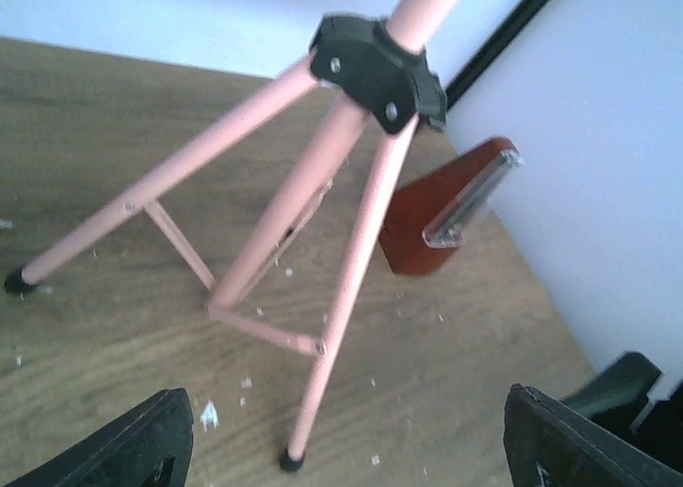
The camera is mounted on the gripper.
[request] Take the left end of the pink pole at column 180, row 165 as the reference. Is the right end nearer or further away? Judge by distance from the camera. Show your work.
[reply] Ends: right column 317, row 64; left column 24, row 281
Axis, left to right (right, down, forward): (0.81, -0.37, -0.46)
Result: nearer
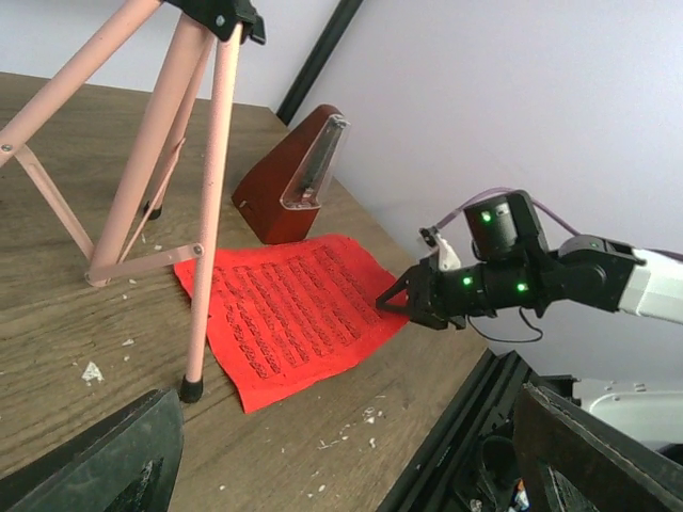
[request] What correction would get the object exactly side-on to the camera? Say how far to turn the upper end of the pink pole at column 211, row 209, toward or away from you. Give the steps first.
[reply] Ends: upper column 232, row 21; lower column 192, row 386
Axis, lower to upper (right, down, forward): (0.23, -0.88, -0.42)
Result: turn it 26° away from me
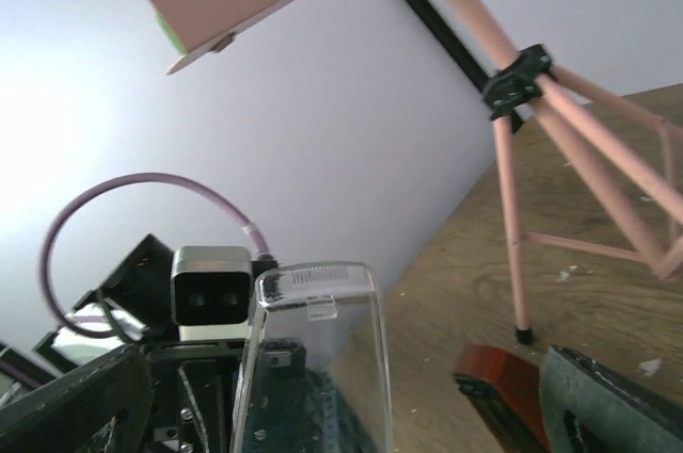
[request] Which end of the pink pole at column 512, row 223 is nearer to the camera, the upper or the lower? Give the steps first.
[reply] Ends: upper column 500, row 118; lower column 523, row 329
Axis, lower to upper (right, down, forward): (-0.30, -0.80, -0.52)
Result: upper
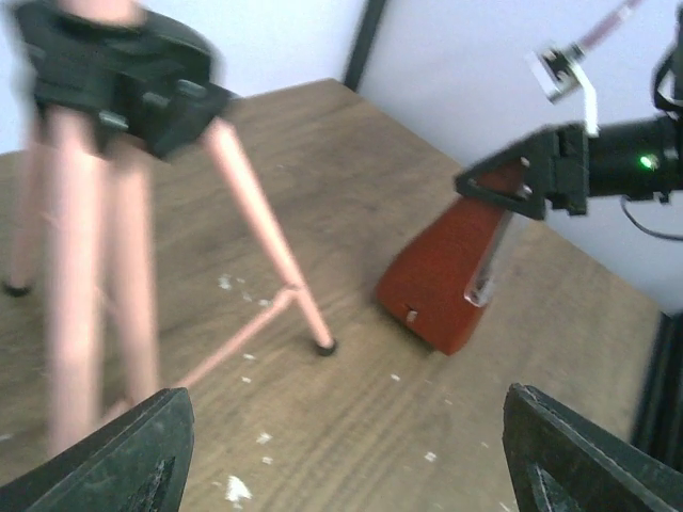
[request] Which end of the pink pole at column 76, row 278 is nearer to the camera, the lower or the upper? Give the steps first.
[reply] Ends: upper column 80, row 111; lower column 72, row 452
Axis, lower to upper (right, down, forward): (0.19, -0.95, -0.26)
Result: upper
